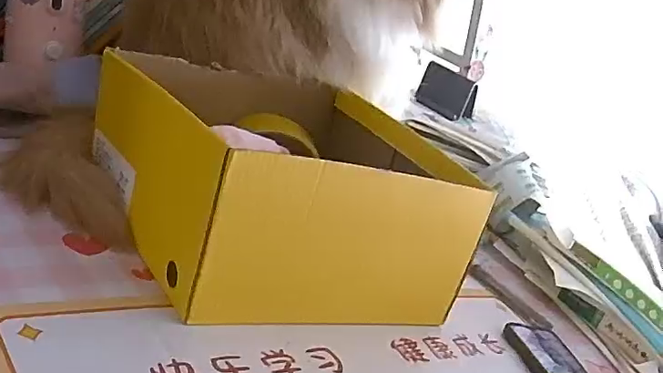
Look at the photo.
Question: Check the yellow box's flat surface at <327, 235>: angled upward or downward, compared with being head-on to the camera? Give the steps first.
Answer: Normal (right, down, forward): (0.53, 0.45, -0.72)
Result: downward

